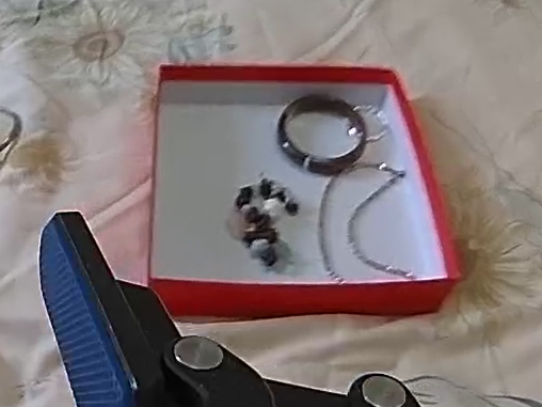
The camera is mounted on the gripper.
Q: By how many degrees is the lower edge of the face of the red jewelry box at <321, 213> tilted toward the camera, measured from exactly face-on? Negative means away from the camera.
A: 40
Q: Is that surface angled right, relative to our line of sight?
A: yes
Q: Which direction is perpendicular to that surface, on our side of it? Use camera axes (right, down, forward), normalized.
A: x=0.15, y=-0.65, z=-0.75
